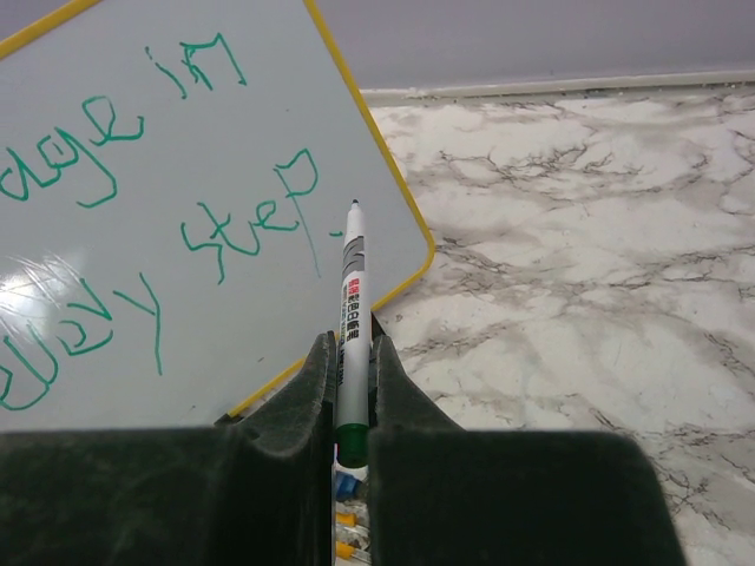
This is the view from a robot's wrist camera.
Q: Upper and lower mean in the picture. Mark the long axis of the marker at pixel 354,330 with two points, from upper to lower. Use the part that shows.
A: 355,199 and 353,467
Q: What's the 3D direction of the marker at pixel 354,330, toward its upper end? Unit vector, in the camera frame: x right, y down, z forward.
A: x=-0.04, y=-0.55, z=0.84
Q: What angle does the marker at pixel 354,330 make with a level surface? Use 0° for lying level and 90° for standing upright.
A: 22°
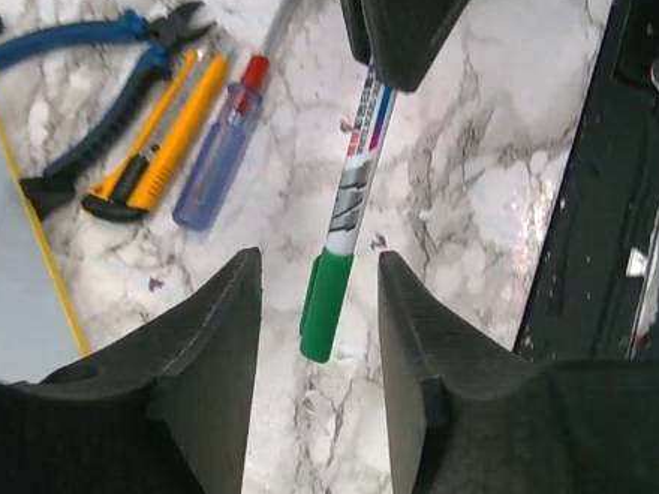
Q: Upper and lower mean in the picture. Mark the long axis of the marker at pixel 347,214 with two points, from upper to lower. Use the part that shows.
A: 385,71 and 308,359
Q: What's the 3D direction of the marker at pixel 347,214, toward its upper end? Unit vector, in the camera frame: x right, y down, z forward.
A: x=0.23, y=-0.88, z=-0.41
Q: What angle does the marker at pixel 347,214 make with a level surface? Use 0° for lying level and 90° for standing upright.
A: 36°
